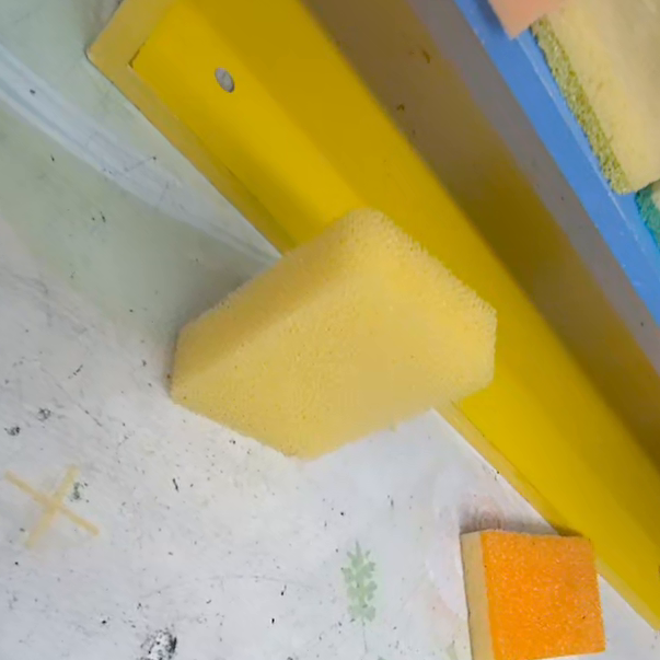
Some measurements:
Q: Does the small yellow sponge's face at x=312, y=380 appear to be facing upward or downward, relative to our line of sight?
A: Downward.
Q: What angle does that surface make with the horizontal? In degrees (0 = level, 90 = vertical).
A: 89 deg.
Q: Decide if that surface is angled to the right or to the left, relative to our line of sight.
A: To the left.
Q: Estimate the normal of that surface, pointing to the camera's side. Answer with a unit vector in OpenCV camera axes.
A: (-0.14, 0.81, -0.57)
